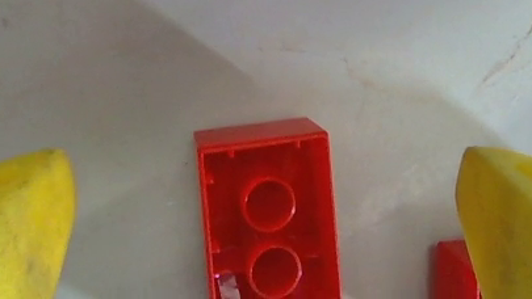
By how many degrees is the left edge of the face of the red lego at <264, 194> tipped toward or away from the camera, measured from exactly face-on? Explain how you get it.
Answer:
Normal (right, down, forward): (0.11, 0.28, -0.95)
Result: 7 deg toward the camera
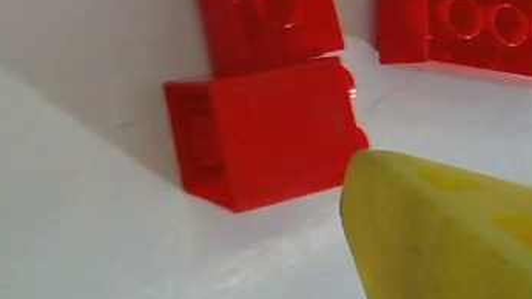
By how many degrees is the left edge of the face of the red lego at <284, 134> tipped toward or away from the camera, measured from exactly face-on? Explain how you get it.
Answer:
Normal (right, down, forward): (0.49, 0.08, -0.87)
Result: 31 deg toward the camera
